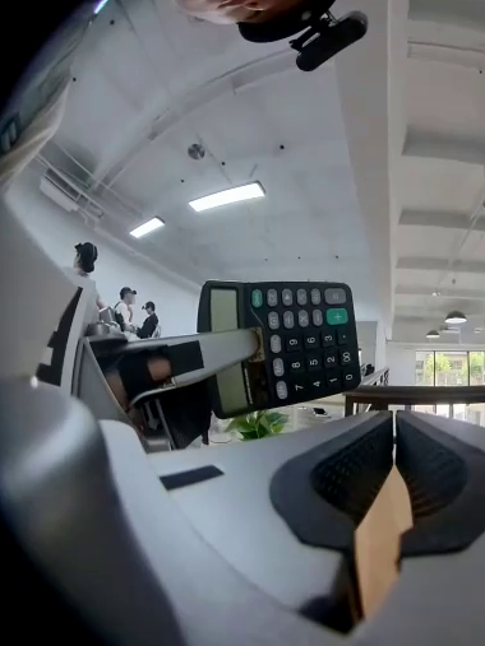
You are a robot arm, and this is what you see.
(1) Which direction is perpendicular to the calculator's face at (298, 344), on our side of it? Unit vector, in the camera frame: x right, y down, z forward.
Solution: [-0.12, -0.08, -0.99]
